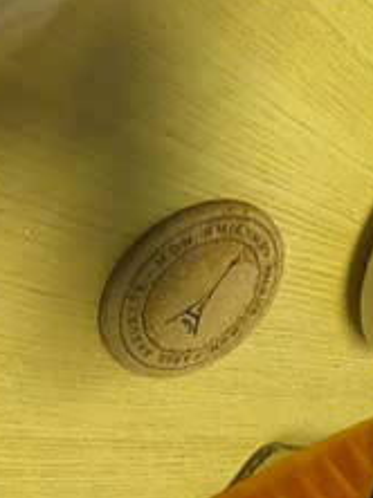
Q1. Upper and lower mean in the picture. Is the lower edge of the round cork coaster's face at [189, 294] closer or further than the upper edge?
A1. further

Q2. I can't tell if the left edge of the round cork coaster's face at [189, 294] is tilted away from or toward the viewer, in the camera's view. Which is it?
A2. toward

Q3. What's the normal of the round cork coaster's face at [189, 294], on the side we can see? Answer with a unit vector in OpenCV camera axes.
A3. x=0.60, y=0.43, z=-0.68

